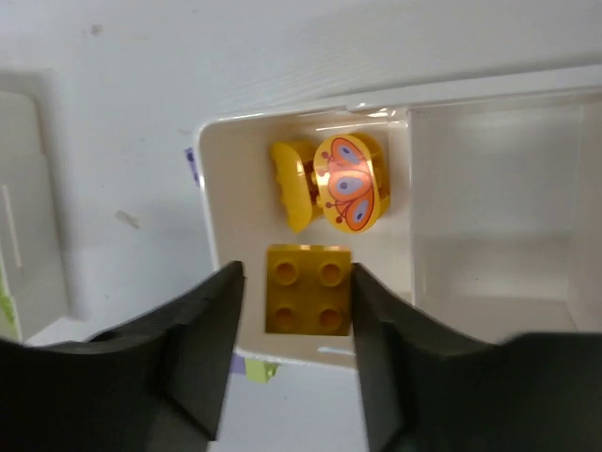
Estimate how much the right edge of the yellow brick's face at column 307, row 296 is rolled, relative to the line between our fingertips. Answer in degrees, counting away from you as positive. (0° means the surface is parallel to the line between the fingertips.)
-2

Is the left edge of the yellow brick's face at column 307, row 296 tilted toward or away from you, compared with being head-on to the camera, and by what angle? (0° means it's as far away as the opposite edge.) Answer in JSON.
{"direction": "away", "degrees": 3}

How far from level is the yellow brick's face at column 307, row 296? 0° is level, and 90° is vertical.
25°.

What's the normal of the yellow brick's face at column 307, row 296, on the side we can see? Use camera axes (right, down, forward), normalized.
(-0.07, 0.01, -1.00)

